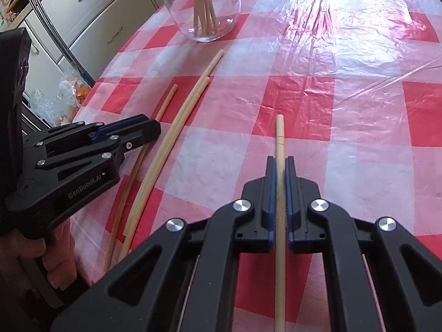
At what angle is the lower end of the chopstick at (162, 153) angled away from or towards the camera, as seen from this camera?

Towards the camera by 10°.

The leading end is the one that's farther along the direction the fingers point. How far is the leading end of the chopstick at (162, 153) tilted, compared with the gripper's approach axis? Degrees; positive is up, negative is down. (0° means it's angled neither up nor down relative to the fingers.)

43

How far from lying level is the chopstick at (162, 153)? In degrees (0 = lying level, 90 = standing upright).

0°.

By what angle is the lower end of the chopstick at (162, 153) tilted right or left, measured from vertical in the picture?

Left by 26°.

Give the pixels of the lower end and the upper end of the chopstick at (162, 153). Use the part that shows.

(120, 261) and (223, 50)

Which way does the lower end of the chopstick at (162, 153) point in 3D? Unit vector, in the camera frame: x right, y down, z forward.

[-0.39, 0.90, -0.20]

